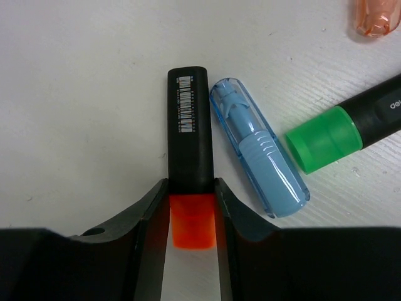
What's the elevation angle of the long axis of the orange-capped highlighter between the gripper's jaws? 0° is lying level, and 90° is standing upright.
2°
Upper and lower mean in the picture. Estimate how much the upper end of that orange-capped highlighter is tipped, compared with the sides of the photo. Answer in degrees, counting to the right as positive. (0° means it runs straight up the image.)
-2
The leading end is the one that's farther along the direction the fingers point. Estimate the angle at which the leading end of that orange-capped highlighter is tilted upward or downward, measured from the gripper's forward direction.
Upward by 38°
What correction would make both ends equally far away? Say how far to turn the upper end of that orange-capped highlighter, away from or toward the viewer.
Turn it toward the viewer by 1°
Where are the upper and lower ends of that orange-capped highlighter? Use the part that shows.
(186,67) and (192,249)
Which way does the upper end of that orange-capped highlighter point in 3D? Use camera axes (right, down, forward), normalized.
x=-0.04, y=-1.00, z=0.05
